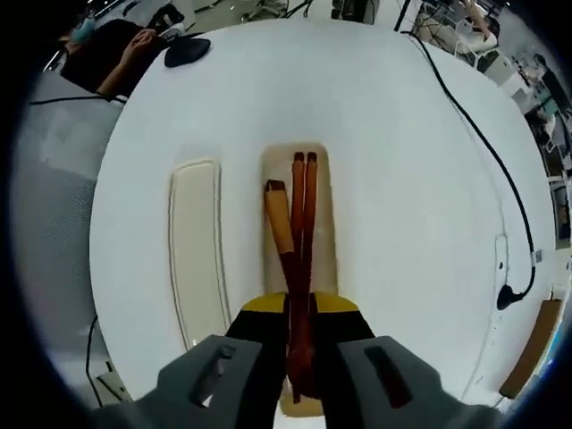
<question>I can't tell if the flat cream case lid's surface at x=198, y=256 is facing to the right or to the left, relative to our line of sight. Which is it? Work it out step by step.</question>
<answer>Normal (right, down, forward): (-0.08, -0.18, -0.98)
Result: Left</answer>
